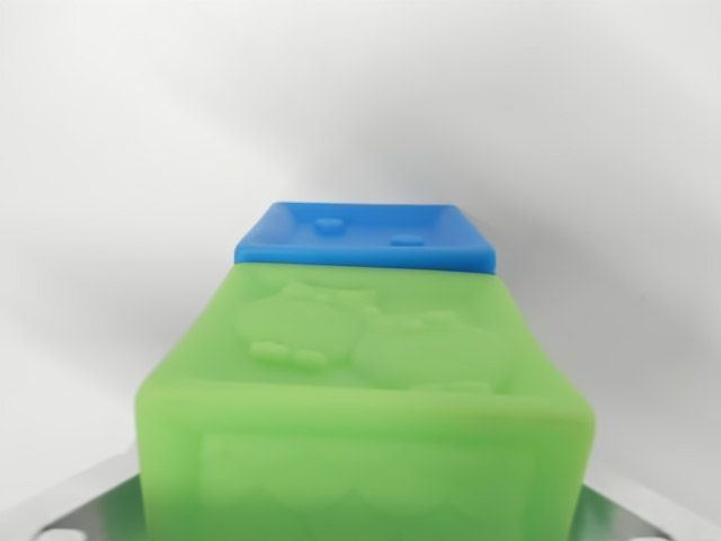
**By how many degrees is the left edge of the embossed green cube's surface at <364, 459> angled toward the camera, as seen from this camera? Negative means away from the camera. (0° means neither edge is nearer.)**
0

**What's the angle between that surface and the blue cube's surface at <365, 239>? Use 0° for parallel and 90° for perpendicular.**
84 deg.

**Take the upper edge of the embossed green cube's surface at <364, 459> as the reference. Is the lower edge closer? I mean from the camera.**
No.

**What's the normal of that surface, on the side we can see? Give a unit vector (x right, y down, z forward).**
x=-0.01, y=0.37, z=-0.93

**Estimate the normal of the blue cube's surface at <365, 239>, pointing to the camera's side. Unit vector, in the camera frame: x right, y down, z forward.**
x=0.03, y=-0.96, z=-0.28

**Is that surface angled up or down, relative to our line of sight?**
Up.

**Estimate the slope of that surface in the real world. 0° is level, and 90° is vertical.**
90 deg.

